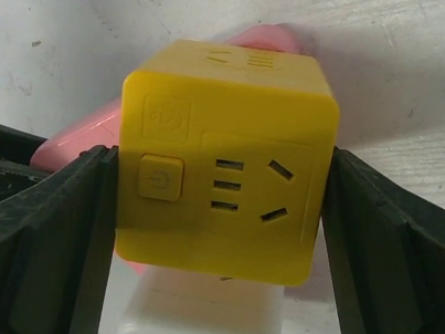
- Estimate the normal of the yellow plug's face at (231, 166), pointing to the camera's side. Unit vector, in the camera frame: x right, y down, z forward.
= [-0.13, 0.34, -0.93]
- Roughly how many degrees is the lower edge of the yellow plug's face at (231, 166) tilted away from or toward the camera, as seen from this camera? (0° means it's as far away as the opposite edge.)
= 20° away
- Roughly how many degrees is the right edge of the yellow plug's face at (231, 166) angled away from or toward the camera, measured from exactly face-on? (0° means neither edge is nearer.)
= 7° toward
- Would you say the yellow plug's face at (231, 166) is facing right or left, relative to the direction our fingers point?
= Left
